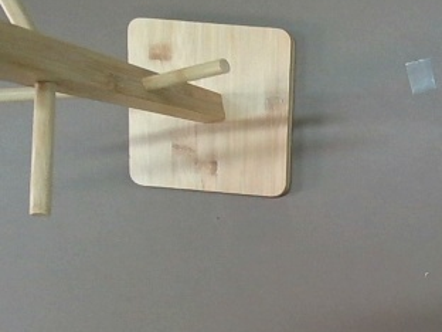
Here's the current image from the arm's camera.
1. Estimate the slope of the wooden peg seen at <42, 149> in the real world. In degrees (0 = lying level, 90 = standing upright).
19°
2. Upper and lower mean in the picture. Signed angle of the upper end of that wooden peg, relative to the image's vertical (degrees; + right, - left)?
3
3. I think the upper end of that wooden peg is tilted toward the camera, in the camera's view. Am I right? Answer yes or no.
No
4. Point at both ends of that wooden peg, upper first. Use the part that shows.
<45, 81> and <39, 215>
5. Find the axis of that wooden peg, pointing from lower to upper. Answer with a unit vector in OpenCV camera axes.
(0.03, -0.93, 0.36)
